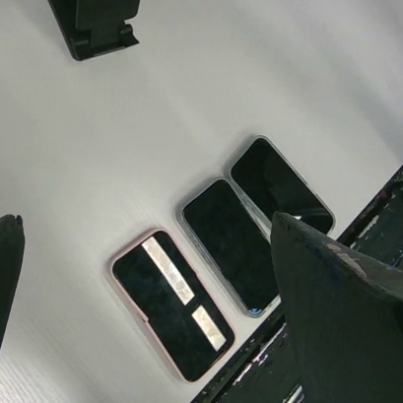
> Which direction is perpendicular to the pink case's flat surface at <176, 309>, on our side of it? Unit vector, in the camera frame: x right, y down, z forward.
x=0.45, y=-0.10, z=-0.89
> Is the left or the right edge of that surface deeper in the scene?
right
